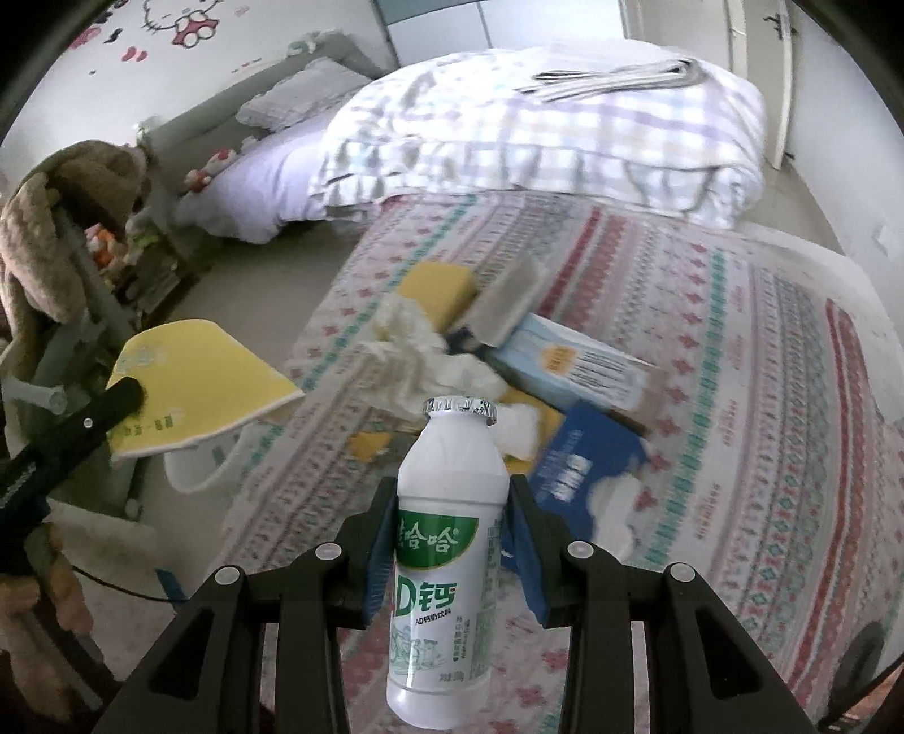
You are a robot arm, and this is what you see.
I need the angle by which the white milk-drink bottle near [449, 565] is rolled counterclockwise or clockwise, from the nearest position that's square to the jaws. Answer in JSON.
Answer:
{"direction": "CW", "degrees": 5}
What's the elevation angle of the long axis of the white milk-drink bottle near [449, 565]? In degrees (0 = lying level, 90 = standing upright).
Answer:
14°
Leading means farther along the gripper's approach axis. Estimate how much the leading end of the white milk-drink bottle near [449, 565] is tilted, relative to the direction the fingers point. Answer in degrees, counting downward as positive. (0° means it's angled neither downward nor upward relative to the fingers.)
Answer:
-60
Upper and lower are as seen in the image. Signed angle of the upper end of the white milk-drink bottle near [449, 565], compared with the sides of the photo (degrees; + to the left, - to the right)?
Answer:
-5
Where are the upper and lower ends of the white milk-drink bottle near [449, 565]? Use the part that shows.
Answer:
[462, 396] and [435, 729]
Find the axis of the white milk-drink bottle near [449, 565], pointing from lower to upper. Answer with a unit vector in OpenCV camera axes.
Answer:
x=0.08, y=-0.94, z=0.34
